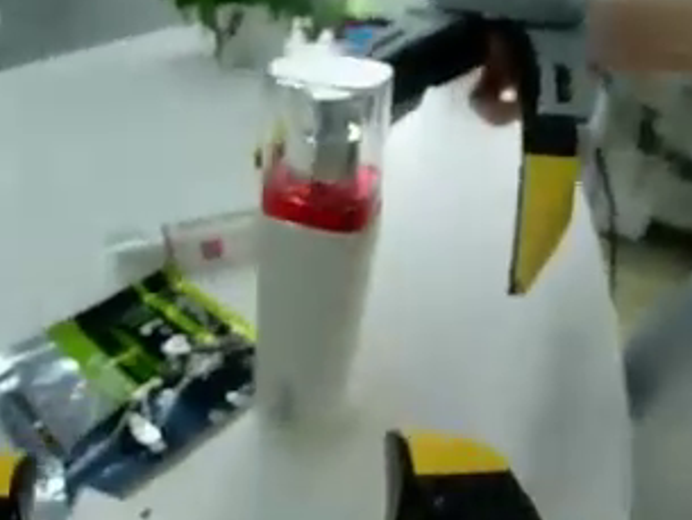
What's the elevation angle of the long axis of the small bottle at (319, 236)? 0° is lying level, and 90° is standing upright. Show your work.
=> Ends: lower (290, 418); upper (335, 51)
Axis, upper to lower (right, down, forward): [-0.14, 0.86, 0.49]
Up: [0.12, -0.83, -0.55]
Result: 86°
